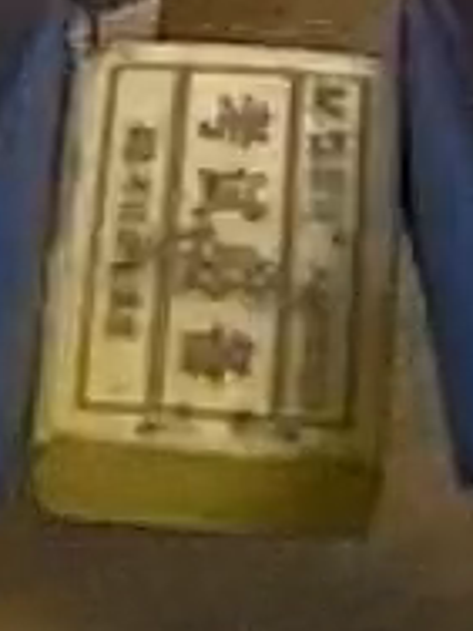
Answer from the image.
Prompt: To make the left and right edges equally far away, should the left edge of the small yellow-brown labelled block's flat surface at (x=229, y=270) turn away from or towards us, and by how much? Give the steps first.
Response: Normal (right, down, forward): [0.05, -0.54, -0.84]
Result: turn it away from us by 3°

